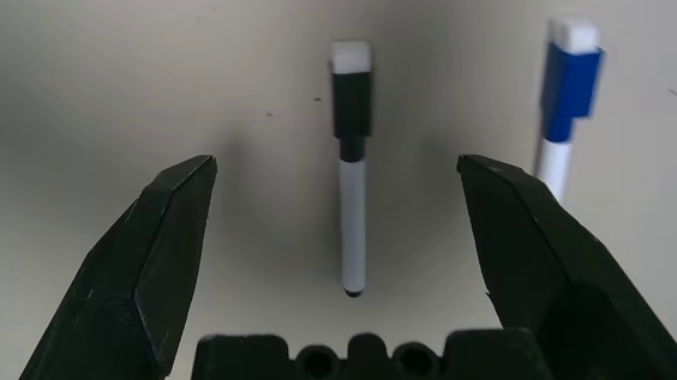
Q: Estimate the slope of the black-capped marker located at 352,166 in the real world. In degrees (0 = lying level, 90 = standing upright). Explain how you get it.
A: Ends: upper 351,41; lower 353,296
Axis, lower to upper (right, down, forward): x=-0.02, y=-0.75, z=-0.66
Up: x=0.07, y=0.60, z=-0.80
Result: 5°.
